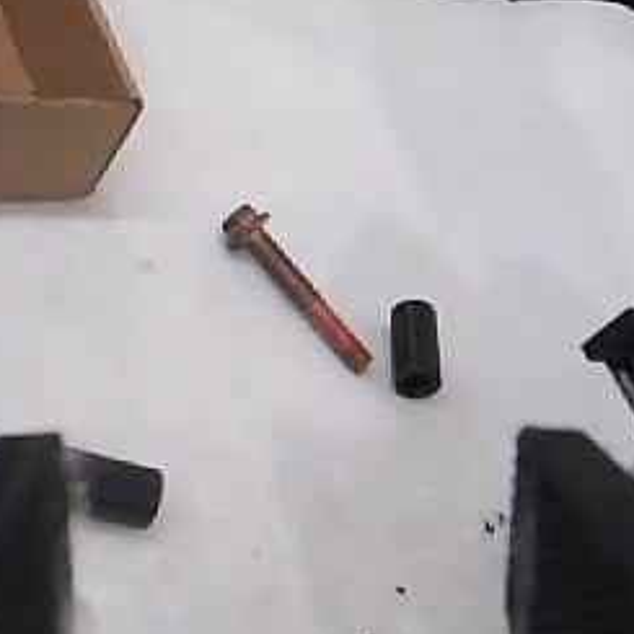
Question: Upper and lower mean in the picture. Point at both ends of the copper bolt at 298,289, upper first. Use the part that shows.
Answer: 232,212 and 366,366

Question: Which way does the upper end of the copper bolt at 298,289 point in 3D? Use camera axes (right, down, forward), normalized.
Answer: [-0.65, -0.75, 0.08]

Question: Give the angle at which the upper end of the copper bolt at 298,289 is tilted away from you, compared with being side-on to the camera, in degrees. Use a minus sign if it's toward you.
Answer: 6

